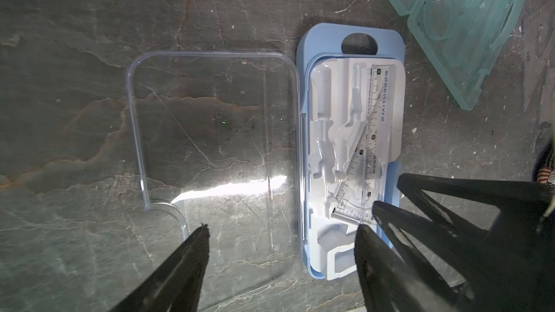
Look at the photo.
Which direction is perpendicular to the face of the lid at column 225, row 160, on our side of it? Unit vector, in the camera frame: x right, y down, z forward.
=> (0.37, 0.27, -0.89)
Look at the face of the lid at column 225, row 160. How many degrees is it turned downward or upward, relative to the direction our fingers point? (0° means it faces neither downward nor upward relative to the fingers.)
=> Upward by 17°.
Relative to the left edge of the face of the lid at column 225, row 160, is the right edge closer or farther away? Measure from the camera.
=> Farther away.
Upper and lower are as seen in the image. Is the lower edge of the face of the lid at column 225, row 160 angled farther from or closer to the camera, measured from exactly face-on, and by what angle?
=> Farther from the camera by 17°.
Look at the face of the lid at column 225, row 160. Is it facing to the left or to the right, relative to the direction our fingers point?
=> To the right.
